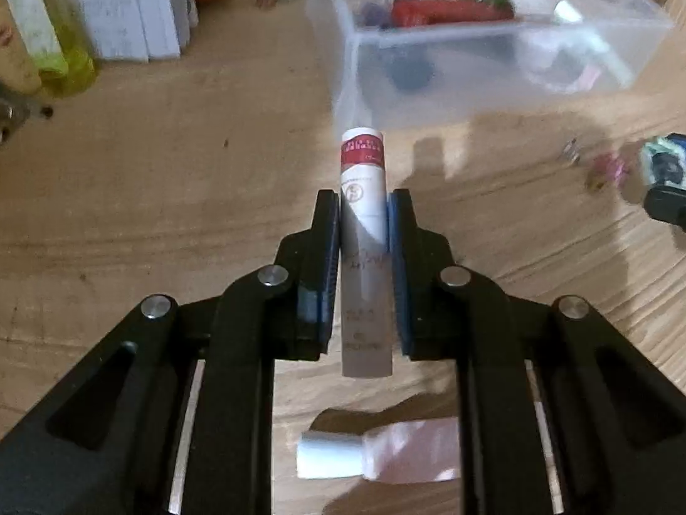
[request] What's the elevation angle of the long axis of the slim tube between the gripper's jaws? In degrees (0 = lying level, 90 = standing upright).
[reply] 9 degrees
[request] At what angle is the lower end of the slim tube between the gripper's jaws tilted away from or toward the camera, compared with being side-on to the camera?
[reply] 14 degrees toward the camera
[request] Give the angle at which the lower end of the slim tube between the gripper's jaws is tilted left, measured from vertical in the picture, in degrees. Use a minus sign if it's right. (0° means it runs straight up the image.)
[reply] -1
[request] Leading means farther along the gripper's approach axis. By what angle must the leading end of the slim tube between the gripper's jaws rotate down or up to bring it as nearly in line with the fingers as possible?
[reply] turn it 40 degrees down
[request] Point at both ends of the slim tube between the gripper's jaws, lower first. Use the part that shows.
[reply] (x=368, y=378) and (x=362, y=127)
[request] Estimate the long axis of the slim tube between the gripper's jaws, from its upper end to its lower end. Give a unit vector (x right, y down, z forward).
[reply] (0.00, 0.98, -0.21)
